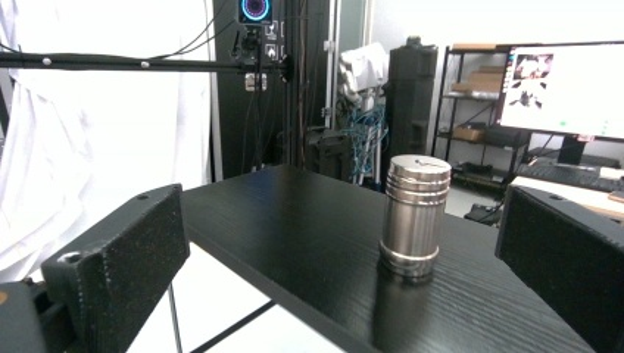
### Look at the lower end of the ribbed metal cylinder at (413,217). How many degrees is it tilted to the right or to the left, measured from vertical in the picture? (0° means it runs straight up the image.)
left by 10 degrees

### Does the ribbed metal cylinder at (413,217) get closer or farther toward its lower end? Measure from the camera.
farther

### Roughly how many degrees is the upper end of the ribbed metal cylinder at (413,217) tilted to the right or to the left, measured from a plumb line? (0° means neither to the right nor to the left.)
right by 1 degree

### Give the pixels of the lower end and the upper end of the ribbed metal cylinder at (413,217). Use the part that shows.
(402,280) and (424,155)

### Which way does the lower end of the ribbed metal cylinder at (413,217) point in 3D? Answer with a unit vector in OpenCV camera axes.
x=-0.06, y=0.95, z=0.31

